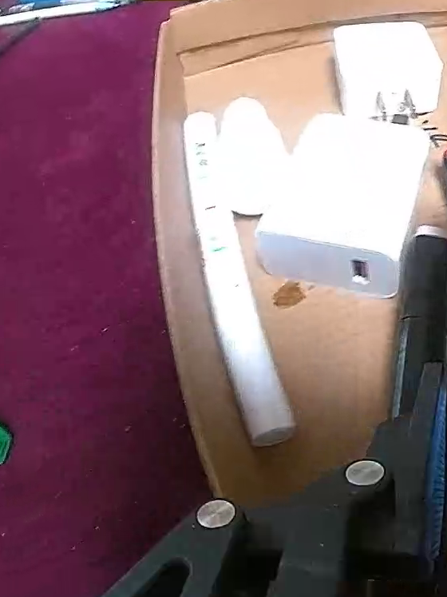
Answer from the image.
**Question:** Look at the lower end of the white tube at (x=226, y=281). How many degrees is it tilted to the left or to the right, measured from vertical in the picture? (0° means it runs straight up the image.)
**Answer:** 14 degrees right.

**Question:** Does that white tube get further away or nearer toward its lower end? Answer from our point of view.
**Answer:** Nearer.

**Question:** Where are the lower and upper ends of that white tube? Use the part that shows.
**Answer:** (x=276, y=444) and (x=196, y=113)

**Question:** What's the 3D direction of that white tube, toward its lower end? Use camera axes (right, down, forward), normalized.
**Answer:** [0.20, 0.82, -0.53]

